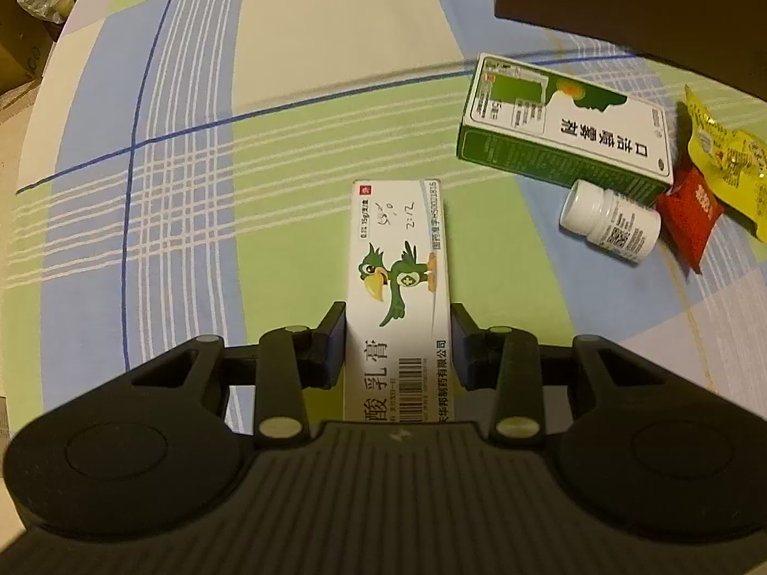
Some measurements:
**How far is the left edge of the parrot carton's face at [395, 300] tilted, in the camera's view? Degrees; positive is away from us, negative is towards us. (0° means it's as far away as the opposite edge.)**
1

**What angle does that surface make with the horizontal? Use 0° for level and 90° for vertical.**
2 degrees

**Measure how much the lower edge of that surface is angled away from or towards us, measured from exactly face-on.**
Towards by 12 degrees

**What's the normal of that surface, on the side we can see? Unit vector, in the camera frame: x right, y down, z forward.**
x=-0.04, y=-0.24, z=-0.97

